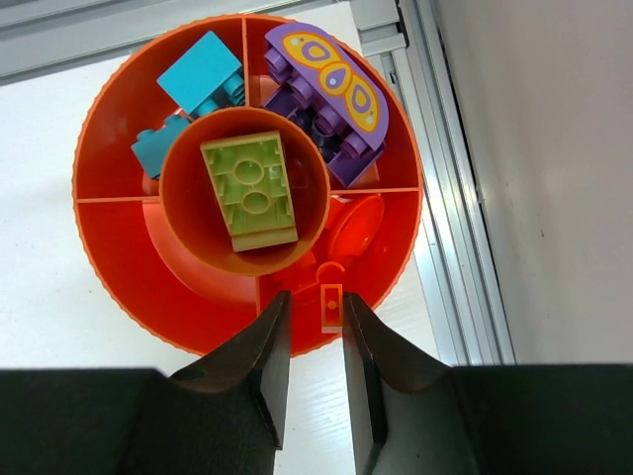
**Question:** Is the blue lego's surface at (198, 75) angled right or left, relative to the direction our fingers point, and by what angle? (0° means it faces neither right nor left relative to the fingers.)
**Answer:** 5 degrees right

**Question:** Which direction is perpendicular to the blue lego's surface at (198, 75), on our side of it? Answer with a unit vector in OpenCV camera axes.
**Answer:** [0.05, 0.06, -1.00]

